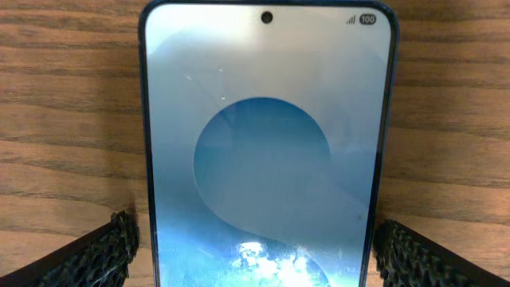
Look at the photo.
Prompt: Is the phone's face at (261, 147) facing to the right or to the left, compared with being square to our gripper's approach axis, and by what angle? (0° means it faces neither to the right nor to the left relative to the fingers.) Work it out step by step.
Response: Normal (right, down, forward): x=-0.01, y=0.19, z=-0.98
Fingers: x=0.01, y=-0.44, z=0.90
Result: 0°.

